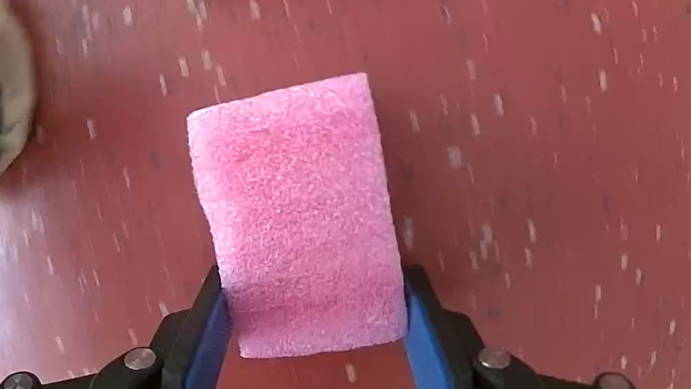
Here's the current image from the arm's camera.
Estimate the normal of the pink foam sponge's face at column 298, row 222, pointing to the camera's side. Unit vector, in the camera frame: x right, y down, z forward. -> [0.03, 0.14, -0.99]
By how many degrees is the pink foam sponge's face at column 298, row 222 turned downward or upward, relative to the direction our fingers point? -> Up by 10°.
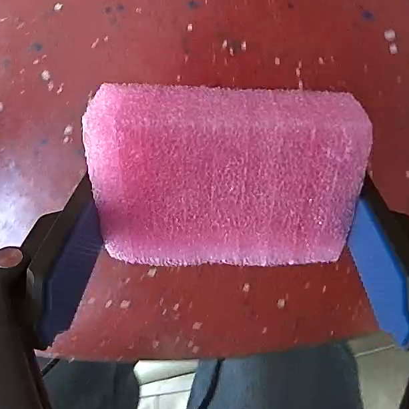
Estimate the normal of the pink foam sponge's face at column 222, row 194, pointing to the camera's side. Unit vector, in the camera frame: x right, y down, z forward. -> [-0.04, 0.58, -0.82]
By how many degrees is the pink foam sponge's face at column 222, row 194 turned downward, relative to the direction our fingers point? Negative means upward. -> 2
